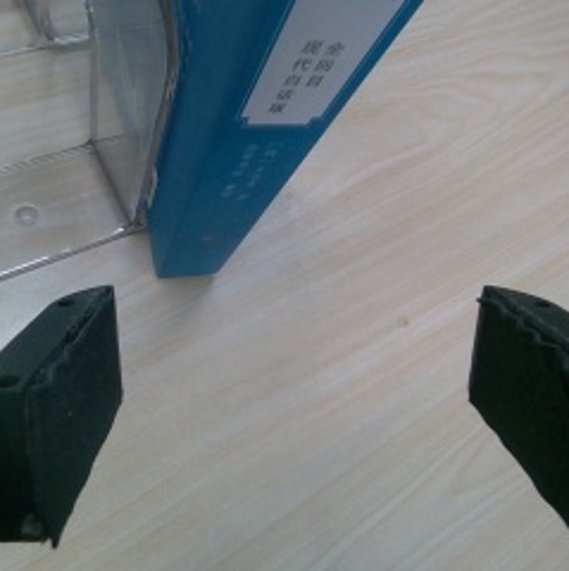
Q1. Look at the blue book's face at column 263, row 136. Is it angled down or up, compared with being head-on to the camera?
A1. Down

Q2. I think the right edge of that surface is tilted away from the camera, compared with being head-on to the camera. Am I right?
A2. Yes

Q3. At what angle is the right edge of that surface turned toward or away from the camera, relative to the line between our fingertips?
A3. Away by 9 degrees

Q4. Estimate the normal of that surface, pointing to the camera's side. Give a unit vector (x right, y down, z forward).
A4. [0.17, 0.96, -0.23]

